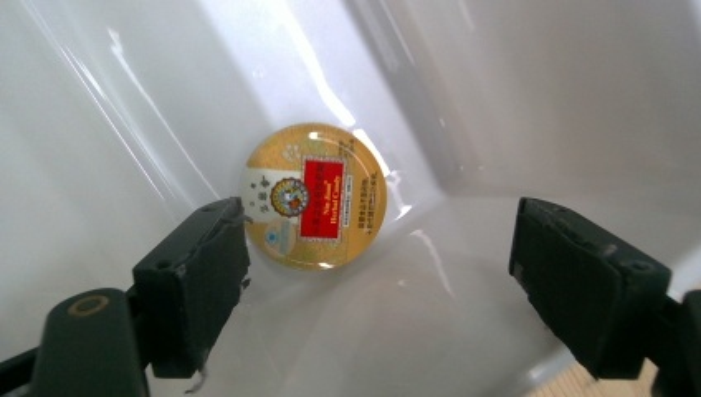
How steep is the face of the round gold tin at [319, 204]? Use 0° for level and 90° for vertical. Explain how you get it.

Normal (right, down, forward): (0.15, 0.11, -0.98)
Up: (0.17, 0.11, -0.98)
Result: 1 deg

